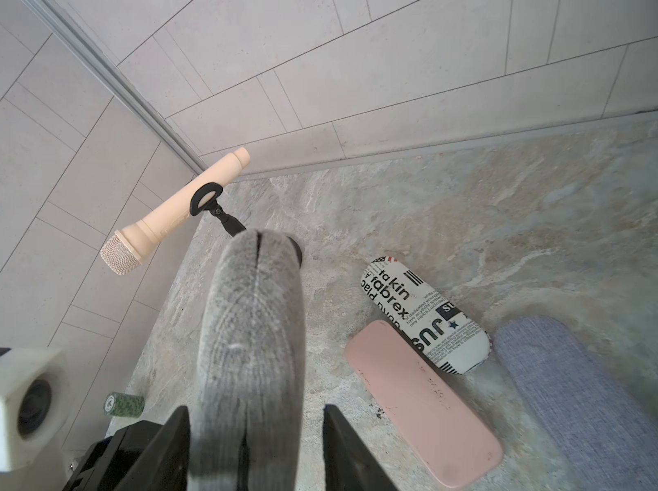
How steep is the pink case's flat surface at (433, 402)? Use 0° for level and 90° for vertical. 1°
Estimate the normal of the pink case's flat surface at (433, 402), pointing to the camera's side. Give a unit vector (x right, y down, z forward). x=-0.36, y=-0.47, z=-0.80
